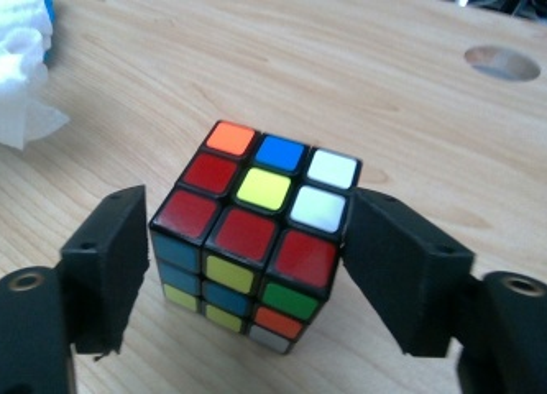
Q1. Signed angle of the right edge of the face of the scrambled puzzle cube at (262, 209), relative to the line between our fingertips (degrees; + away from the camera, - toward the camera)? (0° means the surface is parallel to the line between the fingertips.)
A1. -2

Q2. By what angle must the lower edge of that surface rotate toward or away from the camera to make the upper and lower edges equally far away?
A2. Turn it 33° away from the camera.

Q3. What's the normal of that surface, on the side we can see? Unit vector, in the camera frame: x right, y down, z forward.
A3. x=0.11, y=-0.57, z=-0.82

